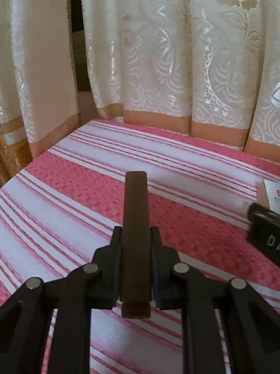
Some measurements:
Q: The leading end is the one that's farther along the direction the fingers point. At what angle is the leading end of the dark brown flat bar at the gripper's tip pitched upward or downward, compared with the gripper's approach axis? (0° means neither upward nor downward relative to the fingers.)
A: 30 deg upward
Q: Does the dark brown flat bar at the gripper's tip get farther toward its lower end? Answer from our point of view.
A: no
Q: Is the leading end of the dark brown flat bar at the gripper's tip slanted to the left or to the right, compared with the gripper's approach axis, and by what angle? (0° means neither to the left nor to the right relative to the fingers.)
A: 0 deg
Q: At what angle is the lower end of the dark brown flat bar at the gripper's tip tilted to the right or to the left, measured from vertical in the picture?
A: 0 deg
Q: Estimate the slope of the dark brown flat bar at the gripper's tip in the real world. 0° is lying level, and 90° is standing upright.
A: 2 deg
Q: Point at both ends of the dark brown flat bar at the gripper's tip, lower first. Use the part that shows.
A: <137, 319> and <136, 171>
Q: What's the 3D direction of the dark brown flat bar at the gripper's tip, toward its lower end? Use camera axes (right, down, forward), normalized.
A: [0.02, 0.72, -0.69]
